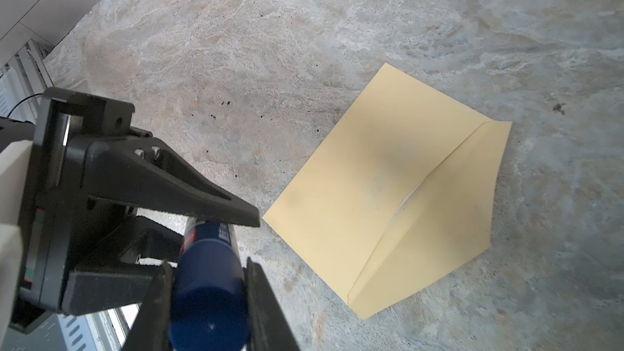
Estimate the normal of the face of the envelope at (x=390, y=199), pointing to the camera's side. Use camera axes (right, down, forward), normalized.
[-0.02, -0.15, -0.99]
